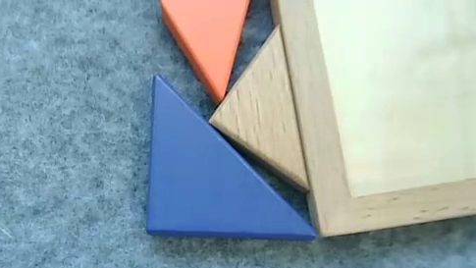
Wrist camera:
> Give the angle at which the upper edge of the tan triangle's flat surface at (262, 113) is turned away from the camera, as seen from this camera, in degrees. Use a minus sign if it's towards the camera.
18
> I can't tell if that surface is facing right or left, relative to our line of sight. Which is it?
right
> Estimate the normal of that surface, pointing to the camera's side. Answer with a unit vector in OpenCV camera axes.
(0.12, -0.27, -0.96)
